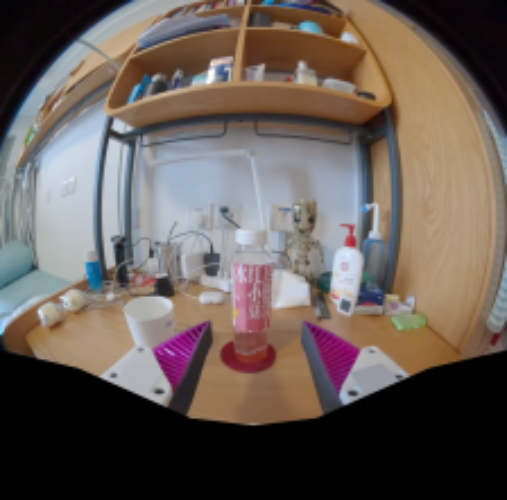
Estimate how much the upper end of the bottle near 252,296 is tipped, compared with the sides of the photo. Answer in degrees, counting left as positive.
-2
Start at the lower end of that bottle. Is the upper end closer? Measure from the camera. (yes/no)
Yes
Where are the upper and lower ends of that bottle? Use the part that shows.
254,229 and 250,363
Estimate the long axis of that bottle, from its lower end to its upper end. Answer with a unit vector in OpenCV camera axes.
[0.03, -0.98, -0.17]
